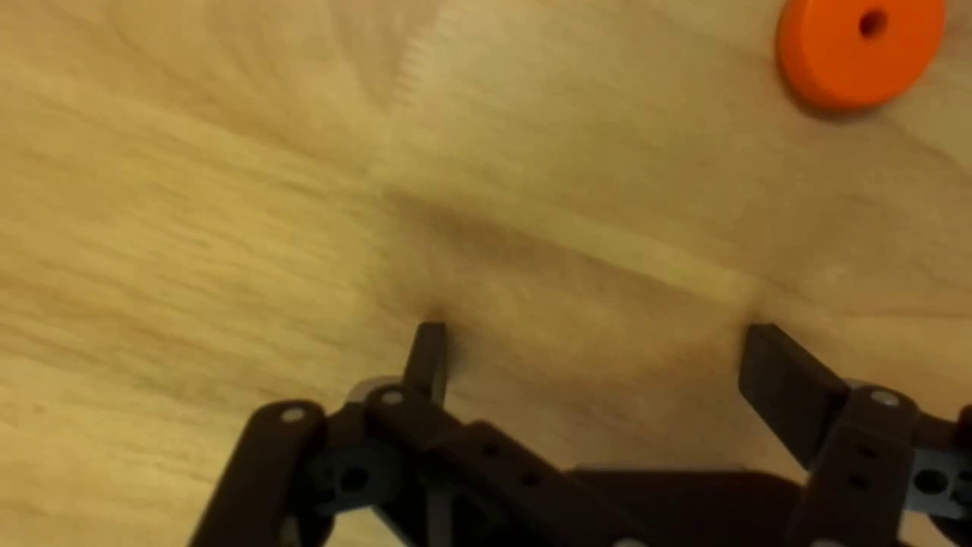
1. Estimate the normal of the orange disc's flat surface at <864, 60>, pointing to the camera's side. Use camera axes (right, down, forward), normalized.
x=0.03, y=0.22, z=-0.97
